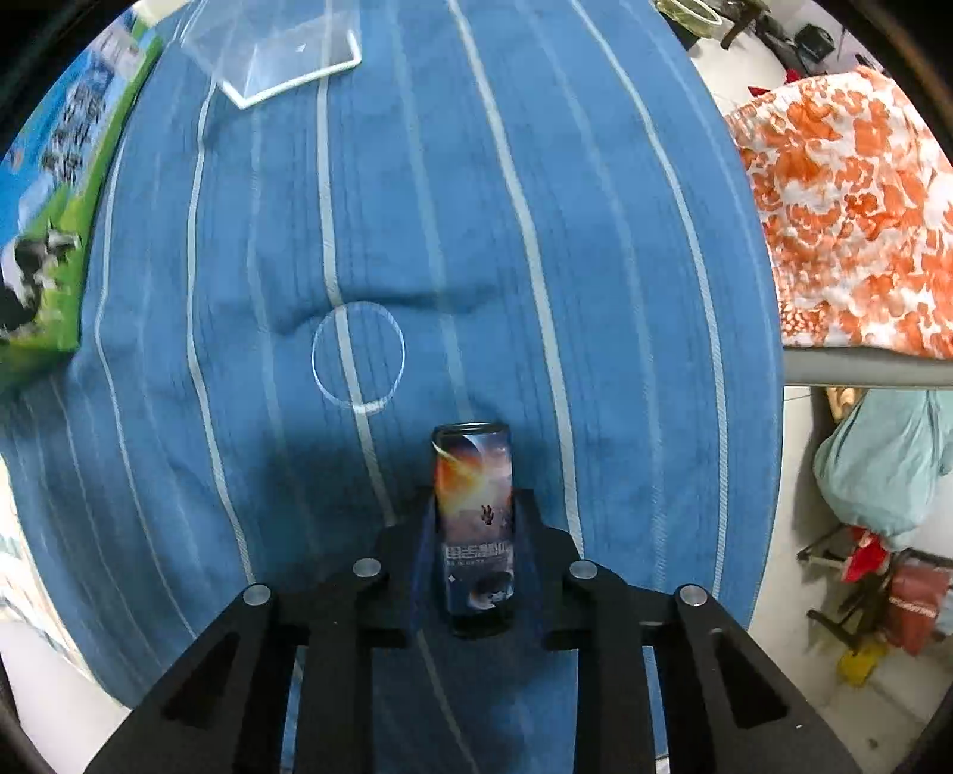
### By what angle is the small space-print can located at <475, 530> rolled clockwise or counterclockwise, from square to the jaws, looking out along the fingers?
1° counterclockwise

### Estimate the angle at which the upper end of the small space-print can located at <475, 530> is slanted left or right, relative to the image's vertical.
0°

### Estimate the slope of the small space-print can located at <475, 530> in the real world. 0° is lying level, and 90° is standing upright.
3°

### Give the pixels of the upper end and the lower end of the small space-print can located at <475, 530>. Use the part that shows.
<474, 422> and <476, 636>

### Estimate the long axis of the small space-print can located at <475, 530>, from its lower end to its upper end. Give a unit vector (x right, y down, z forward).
(-0.01, -1.00, 0.00)

